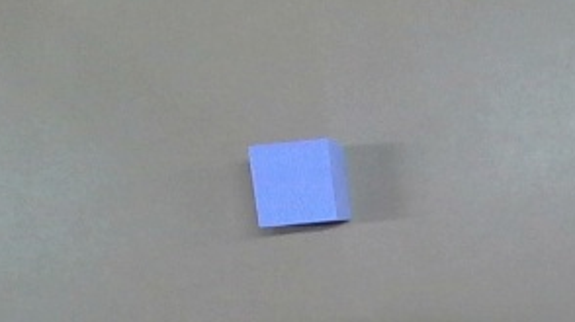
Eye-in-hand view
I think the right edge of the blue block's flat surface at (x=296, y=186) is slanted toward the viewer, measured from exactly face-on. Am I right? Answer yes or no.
Yes.
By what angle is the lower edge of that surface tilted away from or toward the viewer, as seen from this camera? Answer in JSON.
{"direction": "away", "degrees": 4}
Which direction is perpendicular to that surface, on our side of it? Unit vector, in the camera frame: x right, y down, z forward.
(-0.31, 0.04, -0.95)
